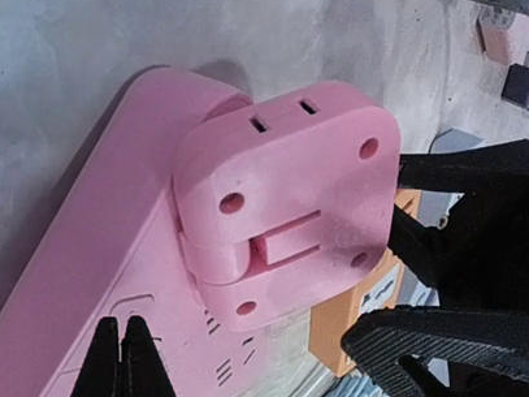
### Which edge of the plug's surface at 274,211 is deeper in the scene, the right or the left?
The right edge

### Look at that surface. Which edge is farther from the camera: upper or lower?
The lower edge

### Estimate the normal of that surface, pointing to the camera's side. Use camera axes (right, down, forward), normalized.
x=0.40, y=0.55, z=-0.73

